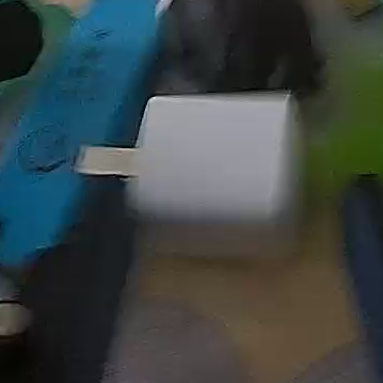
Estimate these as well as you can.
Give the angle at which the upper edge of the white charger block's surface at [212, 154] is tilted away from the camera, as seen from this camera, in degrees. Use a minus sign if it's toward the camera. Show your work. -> Normal (right, down, forward): [-0.20, -0.35, -0.91]
Result: 24
